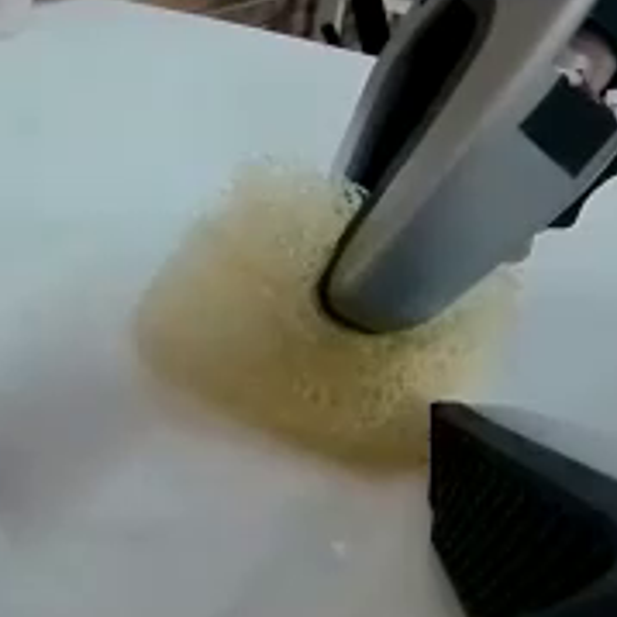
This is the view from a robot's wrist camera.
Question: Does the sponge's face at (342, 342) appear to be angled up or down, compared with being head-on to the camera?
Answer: down

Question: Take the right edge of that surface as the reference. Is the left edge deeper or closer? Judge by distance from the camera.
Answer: closer

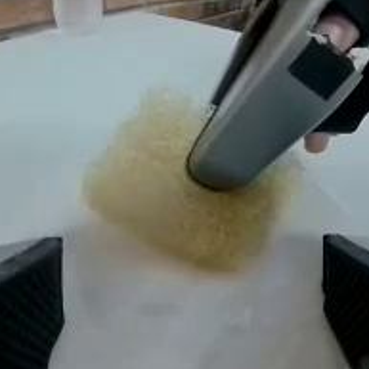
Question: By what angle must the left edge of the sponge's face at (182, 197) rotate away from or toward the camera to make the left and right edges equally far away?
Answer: turn it away from the camera by 7°

